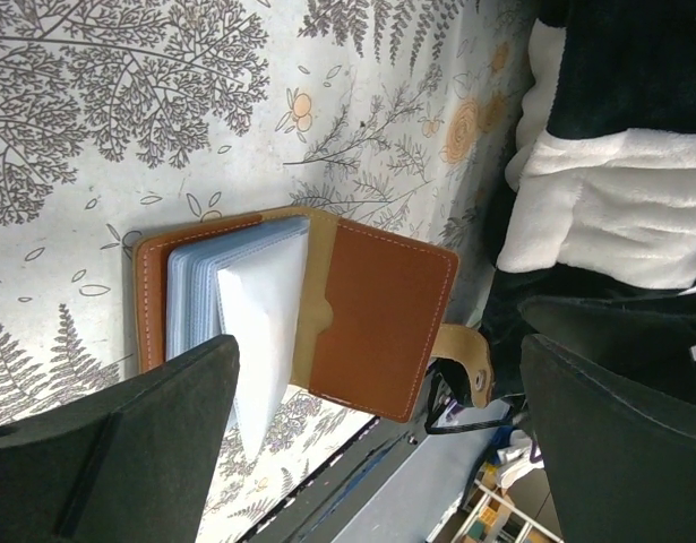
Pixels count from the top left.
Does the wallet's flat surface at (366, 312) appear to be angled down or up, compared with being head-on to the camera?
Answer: Down.
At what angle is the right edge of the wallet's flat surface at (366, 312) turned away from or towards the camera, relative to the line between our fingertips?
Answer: 15° towards.
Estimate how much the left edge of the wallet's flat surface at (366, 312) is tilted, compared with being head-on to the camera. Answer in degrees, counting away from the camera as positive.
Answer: 19
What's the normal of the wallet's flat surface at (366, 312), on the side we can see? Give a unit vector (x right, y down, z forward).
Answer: x=-0.34, y=0.33, z=-0.88
